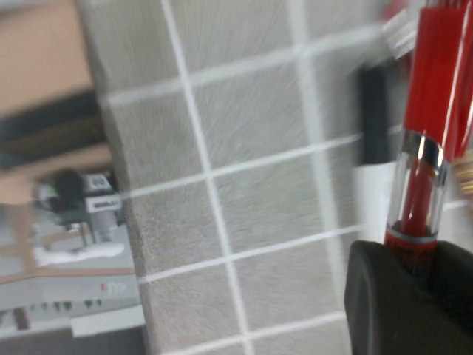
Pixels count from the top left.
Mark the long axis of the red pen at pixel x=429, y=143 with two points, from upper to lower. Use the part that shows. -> x=454, y=0 and x=405, y=274
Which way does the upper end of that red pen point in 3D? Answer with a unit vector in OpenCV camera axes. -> [0.03, -0.95, -0.32]
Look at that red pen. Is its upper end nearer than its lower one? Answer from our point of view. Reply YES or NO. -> YES
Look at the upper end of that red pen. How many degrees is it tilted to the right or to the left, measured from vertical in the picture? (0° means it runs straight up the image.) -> right by 10 deg
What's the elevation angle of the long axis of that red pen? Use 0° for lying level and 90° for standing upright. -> 10 deg
